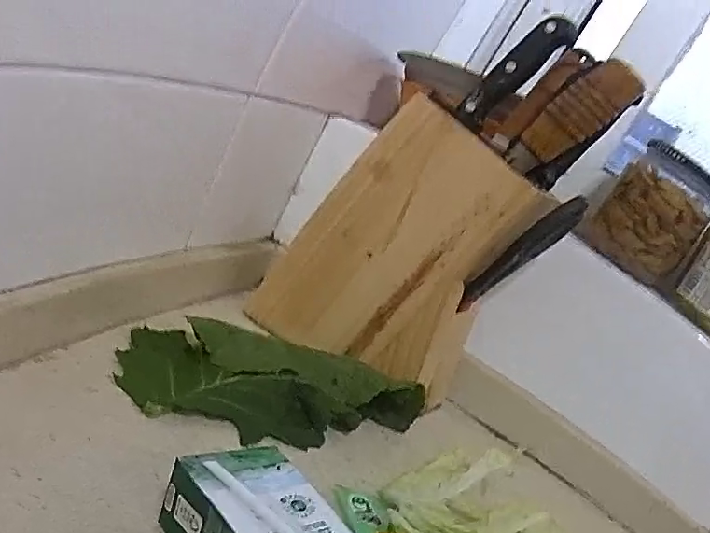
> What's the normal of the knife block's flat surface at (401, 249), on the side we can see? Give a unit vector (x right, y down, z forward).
[-0.47, 0.03, -0.88]
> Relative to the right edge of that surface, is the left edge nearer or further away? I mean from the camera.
further away
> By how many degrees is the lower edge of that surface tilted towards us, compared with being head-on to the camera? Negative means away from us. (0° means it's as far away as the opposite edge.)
0
